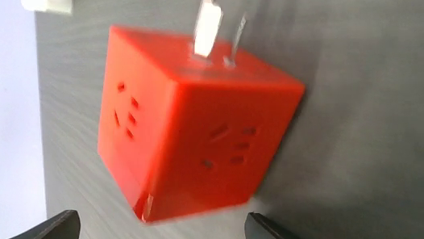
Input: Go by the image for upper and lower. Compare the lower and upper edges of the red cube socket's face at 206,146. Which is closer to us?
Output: The upper edge.
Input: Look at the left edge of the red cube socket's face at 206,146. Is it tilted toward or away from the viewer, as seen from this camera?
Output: Toward.
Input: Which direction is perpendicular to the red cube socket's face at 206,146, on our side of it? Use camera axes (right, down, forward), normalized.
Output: (0.53, 0.51, -0.68)
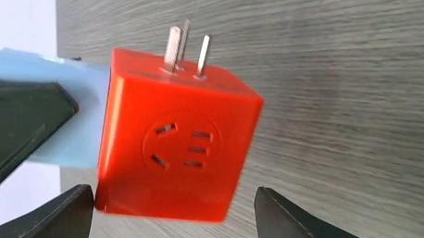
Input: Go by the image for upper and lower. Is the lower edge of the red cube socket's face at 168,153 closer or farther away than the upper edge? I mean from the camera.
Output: Farther away.
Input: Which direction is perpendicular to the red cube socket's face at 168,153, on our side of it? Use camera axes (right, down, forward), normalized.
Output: (0.23, 0.31, -0.92)
